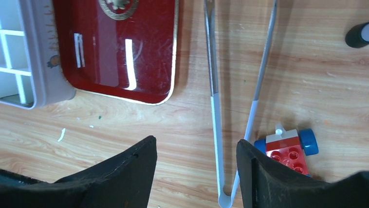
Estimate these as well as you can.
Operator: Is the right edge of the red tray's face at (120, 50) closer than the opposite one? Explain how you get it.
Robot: Normal (right, down, forward): [-0.38, 0.24, -0.89]
Result: Yes
